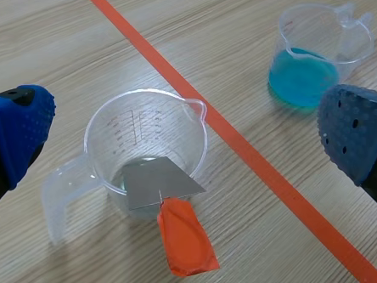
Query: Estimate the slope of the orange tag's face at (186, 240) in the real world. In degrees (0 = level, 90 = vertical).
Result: 35°.
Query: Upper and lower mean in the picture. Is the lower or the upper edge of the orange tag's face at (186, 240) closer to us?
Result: Lower.
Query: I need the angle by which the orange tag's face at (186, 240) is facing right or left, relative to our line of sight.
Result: Left by 10°.
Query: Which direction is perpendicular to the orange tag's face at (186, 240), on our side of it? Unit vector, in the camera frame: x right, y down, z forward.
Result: x=-0.12, y=-0.90, z=-0.43
